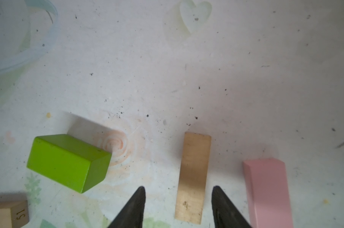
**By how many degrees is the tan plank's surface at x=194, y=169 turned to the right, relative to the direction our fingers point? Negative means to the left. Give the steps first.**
Normal (right, down, forward): (-0.15, -0.05, -0.99)
Fingers: (0.04, -0.41, 0.91)
Result: -7

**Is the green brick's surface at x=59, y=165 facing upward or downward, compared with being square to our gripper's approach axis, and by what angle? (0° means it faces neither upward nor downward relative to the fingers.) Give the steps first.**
Normal (right, down, forward): (-0.17, -0.06, -0.98)
Fingers: (0.04, -0.41, 0.91)
Result: up by 28°

